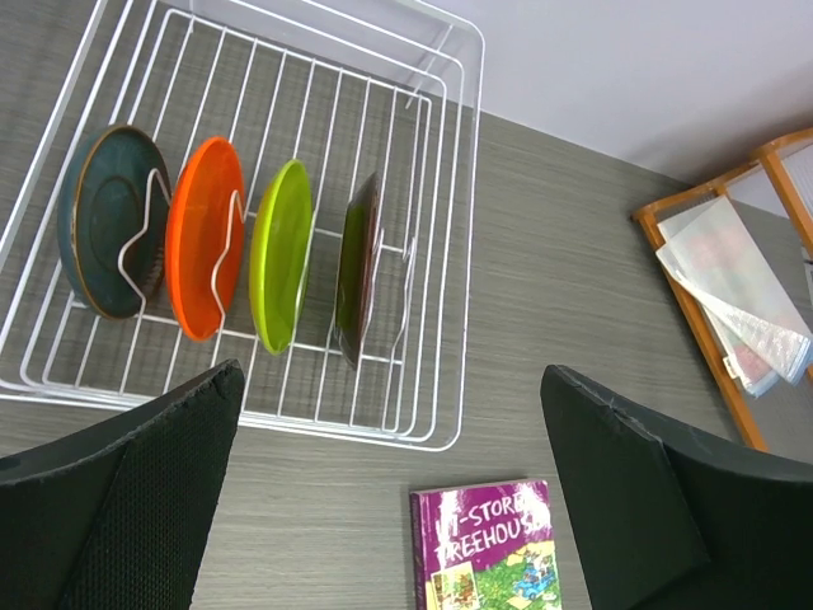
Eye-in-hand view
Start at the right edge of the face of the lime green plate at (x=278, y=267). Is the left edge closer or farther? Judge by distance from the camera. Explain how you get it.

Normal (right, down, forward): [1.00, 0.08, 0.02]
Result: closer

